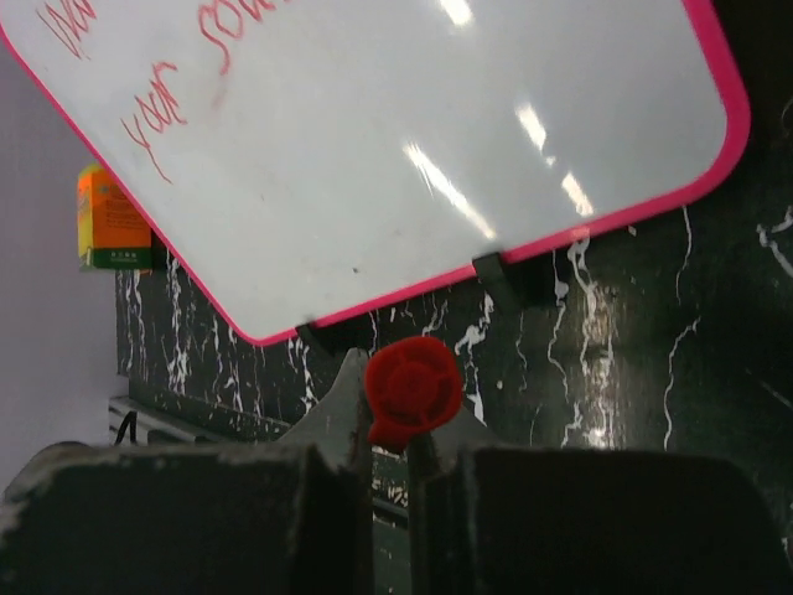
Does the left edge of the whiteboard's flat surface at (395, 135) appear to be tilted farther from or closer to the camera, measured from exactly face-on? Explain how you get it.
Normal (right, down, forward): [-0.50, 0.56, -0.66]
Result: farther

